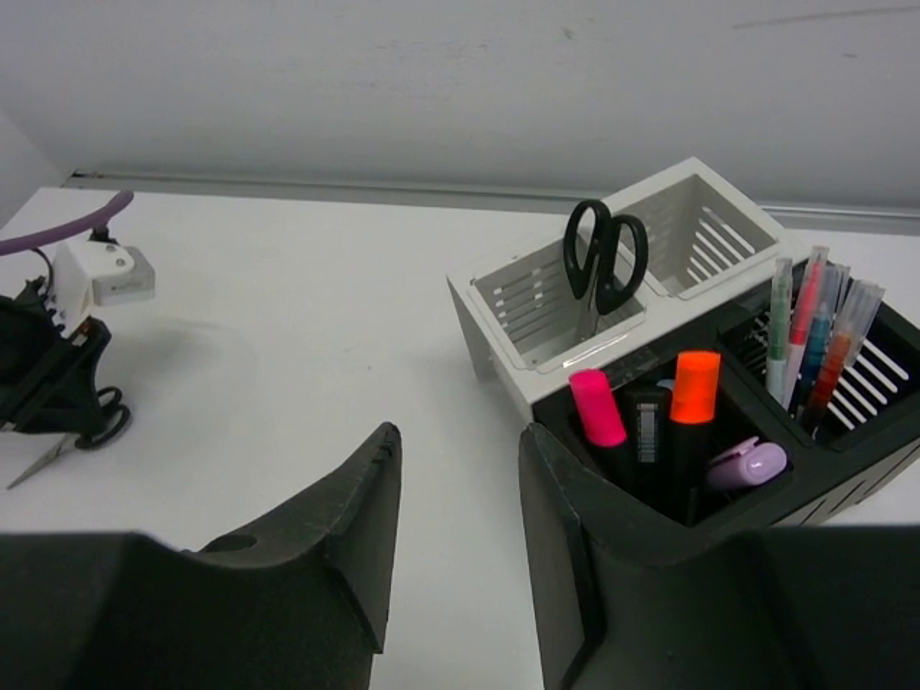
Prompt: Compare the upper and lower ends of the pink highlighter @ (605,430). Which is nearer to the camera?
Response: the upper end

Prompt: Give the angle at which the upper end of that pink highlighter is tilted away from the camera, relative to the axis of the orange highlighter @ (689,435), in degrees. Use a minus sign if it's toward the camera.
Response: -1

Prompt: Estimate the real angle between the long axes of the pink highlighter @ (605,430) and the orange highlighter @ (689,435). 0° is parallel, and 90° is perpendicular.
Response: 23 deg

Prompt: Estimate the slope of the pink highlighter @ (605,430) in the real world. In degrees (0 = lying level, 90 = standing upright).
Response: 47 deg

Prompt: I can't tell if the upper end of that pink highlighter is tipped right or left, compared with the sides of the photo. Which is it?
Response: left

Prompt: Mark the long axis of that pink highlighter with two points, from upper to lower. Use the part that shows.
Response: (583,370) and (627,493)

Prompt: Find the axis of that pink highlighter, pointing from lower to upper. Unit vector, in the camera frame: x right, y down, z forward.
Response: (-0.37, -0.91, -0.20)

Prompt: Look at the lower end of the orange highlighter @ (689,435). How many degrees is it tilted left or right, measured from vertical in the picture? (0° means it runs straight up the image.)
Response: left by 9 deg

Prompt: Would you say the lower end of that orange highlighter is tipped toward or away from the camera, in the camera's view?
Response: away from the camera

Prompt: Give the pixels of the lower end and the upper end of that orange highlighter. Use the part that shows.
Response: (676,522) and (702,350)

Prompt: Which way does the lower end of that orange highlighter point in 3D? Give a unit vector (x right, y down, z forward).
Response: (-0.02, 0.96, 0.27)

